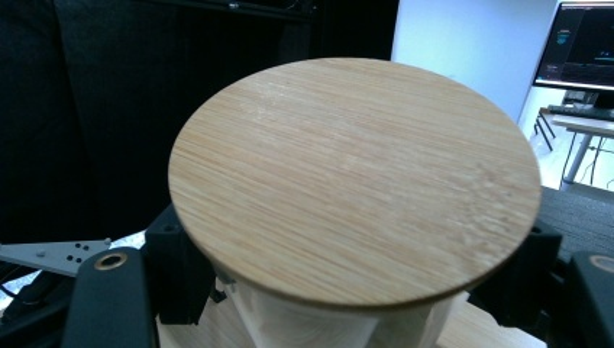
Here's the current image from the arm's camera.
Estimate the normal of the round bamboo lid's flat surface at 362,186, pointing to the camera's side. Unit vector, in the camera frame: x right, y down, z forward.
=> x=-0.03, y=-0.69, z=-0.72
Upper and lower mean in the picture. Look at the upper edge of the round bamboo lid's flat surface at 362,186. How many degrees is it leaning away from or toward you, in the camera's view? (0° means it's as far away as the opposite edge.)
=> 42° away from me.
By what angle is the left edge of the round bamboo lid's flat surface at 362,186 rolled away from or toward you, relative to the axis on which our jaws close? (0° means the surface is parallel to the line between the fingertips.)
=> 2° away from me.
